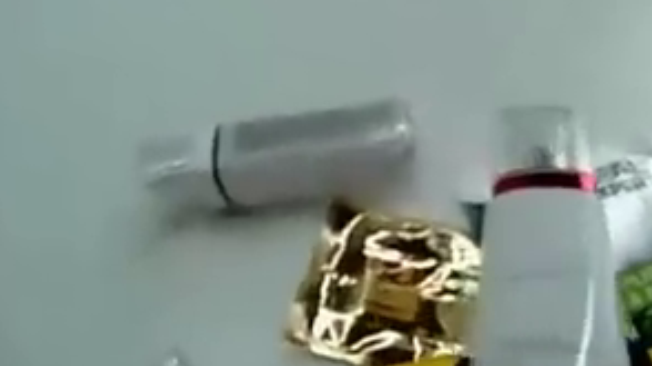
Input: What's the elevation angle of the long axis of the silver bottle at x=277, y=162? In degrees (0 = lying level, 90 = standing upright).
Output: 3 degrees.
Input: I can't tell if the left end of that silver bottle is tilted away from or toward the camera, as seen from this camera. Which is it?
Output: Away.
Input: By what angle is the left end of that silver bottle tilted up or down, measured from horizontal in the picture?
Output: 10 degrees down.
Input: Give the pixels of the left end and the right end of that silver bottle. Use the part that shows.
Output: x=142, y=188 and x=416, y=138
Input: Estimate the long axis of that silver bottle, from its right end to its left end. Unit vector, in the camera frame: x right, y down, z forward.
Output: (-0.98, 0.17, 0.12)
